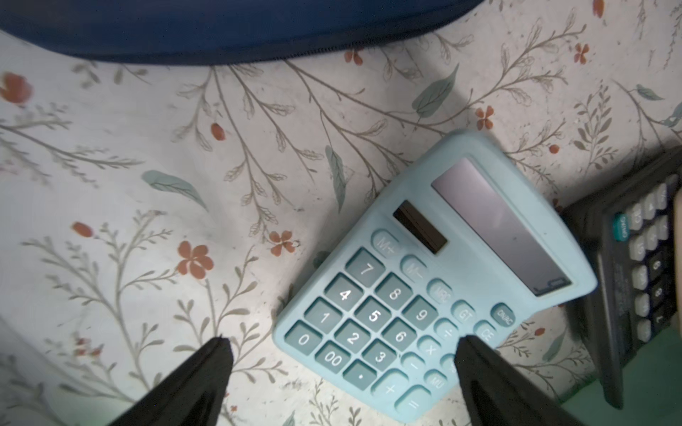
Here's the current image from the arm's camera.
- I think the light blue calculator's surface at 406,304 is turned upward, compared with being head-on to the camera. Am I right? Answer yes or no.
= no
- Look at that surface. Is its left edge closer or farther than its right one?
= closer
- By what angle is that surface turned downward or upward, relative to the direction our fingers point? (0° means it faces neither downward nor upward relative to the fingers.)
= up by 11°
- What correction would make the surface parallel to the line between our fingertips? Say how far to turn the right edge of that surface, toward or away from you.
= turn it toward me by 4°
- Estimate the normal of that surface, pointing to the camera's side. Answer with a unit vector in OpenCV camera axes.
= x=0.08, y=0.27, z=-0.96
